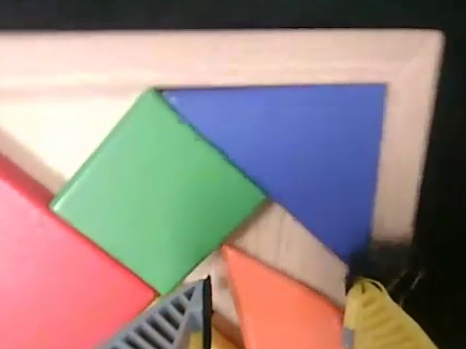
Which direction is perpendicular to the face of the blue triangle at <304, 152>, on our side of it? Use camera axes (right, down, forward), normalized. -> x=0.04, y=0.31, z=-0.95
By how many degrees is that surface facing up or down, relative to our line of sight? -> 16 degrees down.
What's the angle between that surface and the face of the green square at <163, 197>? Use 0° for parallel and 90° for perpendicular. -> 1 degree.
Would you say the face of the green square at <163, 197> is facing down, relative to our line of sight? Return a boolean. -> True
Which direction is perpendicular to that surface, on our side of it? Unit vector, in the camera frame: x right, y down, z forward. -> x=0.06, y=0.31, z=-0.95
